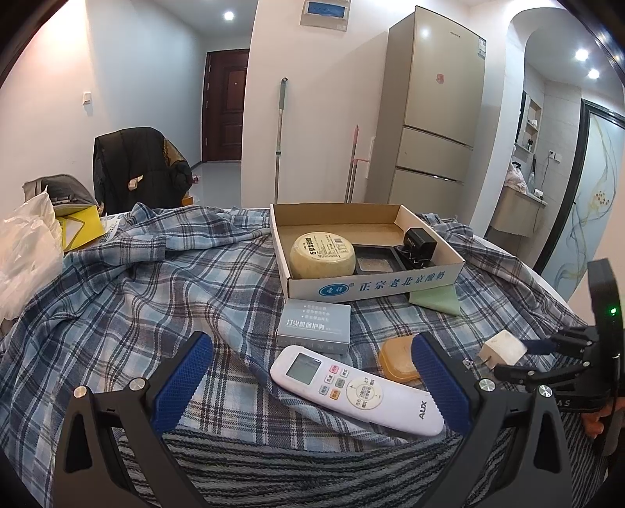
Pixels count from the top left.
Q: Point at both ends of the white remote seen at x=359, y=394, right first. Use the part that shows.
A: x=446, y=420 and x=276, y=357
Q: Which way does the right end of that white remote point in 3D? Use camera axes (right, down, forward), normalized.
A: (0.90, 0.31, -0.31)
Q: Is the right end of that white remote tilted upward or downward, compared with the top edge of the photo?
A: Downward
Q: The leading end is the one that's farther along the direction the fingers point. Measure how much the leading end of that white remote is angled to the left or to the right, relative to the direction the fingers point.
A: To the left by 67°
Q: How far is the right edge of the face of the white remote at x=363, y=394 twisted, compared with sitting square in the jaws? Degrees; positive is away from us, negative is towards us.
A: 6
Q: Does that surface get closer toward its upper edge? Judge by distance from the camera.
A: Nope
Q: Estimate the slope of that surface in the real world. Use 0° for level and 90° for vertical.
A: 2°
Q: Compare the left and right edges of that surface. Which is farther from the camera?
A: The right edge
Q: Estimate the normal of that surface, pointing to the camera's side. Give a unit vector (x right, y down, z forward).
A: (0.11, -0.85, -0.52)
